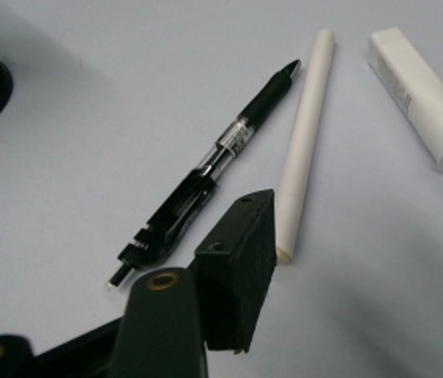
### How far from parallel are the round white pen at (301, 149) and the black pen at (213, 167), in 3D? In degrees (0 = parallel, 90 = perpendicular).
20°

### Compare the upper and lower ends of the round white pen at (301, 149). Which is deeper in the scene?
the upper end

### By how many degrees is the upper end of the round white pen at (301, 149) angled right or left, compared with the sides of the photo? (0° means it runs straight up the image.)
12° right

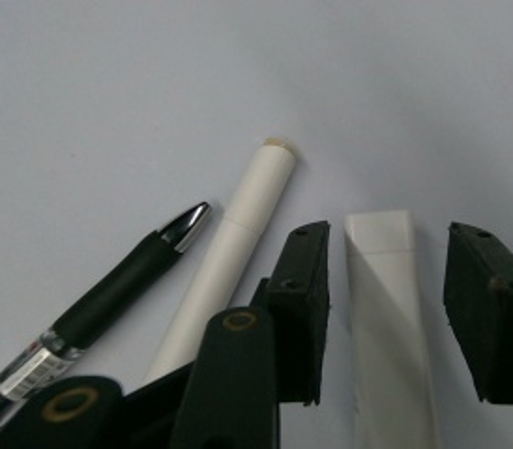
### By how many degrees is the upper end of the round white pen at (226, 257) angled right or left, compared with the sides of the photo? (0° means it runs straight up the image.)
28° right

